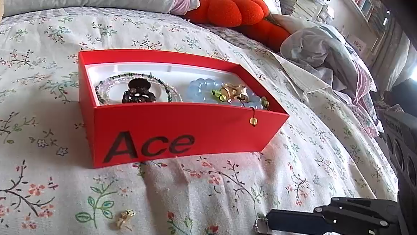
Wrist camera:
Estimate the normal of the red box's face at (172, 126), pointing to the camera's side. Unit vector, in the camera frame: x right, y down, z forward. x=0.44, y=0.65, z=-0.62
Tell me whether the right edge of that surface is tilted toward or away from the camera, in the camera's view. Away
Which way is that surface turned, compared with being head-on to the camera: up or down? Down
